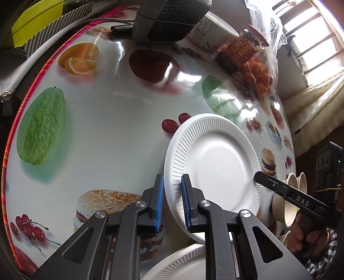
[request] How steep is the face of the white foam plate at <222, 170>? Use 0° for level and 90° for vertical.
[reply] 3°.
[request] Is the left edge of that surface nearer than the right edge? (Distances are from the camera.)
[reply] Yes.
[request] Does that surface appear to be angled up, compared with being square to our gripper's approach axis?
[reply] Yes.
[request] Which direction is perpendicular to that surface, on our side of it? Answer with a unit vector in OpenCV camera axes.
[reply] [0.36, -0.28, -0.89]
